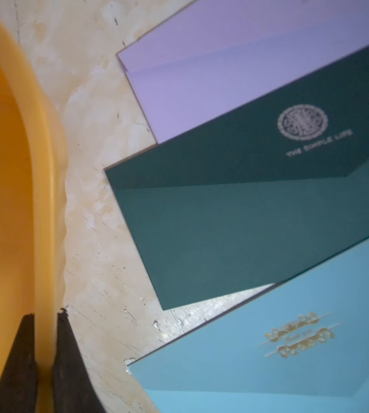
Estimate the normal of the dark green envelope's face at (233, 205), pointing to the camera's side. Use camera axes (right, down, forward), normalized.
[0.26, 0.17, -0.95]
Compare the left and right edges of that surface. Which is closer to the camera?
Left
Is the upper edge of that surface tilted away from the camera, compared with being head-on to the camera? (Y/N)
N
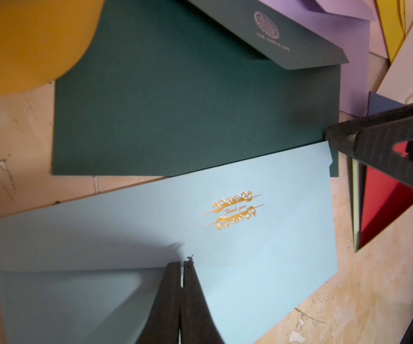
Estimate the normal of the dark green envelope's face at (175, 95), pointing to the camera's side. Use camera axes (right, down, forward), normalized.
[0.58, 0.06, -0.81]
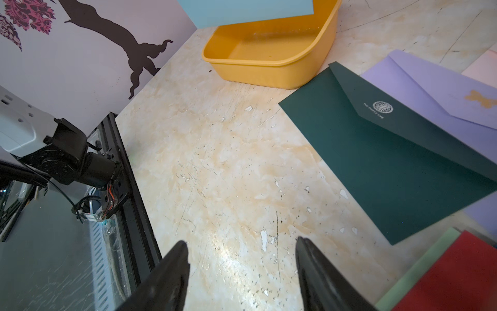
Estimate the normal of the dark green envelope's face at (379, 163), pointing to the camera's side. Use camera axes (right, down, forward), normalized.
[-0.40, -0.45, -0.80]
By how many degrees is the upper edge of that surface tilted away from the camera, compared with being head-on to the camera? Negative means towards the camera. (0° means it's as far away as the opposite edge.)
25
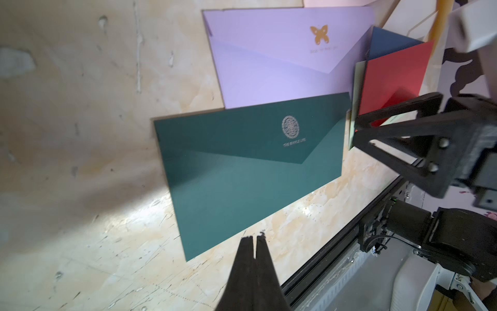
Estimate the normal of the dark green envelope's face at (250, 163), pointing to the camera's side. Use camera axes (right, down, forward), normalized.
[0.53, 0.25, -0.81]
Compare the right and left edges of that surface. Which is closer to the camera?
Left
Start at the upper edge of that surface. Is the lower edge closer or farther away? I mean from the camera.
Farther away
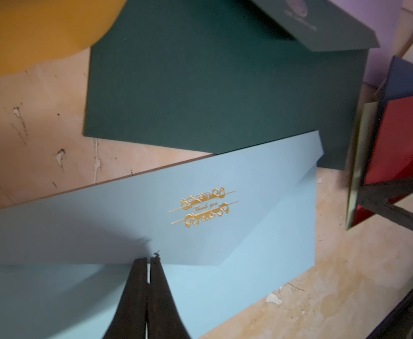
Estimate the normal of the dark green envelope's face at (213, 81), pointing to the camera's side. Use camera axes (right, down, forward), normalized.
[0.63, 0.15, -0.76]
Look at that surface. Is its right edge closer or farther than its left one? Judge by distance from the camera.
Farther
